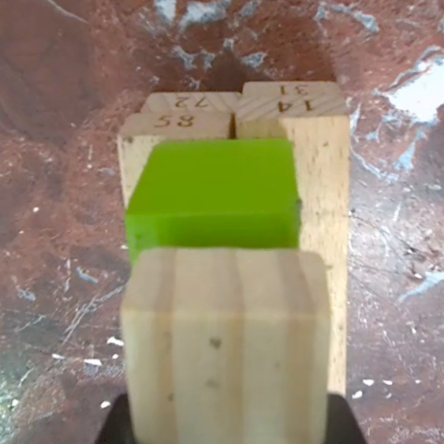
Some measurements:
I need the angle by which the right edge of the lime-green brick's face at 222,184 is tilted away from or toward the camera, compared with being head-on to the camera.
Toward by 2°.
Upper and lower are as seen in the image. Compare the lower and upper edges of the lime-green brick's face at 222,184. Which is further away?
Upper.
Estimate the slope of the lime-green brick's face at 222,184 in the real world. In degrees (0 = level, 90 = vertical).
82°.
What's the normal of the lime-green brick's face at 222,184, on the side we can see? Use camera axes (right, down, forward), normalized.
x=-0.02, y=-0.78, z=-0.62
